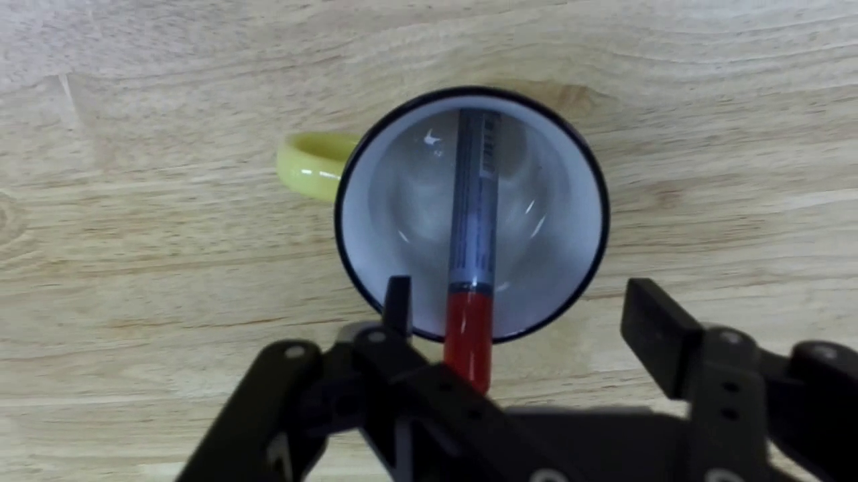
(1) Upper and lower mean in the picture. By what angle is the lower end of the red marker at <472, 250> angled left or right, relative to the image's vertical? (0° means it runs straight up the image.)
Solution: Left by 2°.
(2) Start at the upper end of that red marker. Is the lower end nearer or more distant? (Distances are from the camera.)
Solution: Nearer.
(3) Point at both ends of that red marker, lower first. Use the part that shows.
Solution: <466, 392> and <478, 109>
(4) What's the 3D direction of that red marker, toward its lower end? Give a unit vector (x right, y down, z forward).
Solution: [-0.07, 0.93, -0.36]
